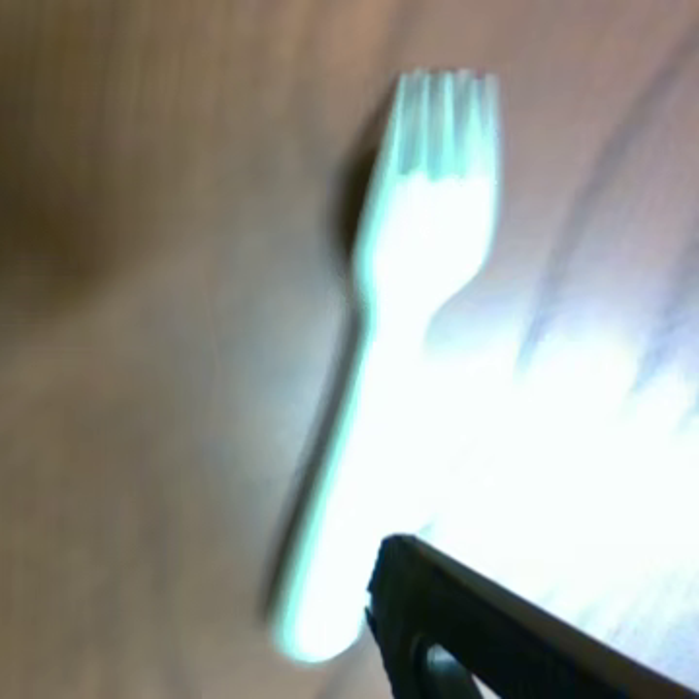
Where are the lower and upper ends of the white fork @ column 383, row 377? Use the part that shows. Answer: column 306, row 664 and column 461, row 72
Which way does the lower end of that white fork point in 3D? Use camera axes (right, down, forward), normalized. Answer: (-0.20, 0.93, 0.32)
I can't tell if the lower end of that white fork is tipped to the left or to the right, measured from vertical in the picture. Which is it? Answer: To the left
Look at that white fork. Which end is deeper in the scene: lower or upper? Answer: The lower end
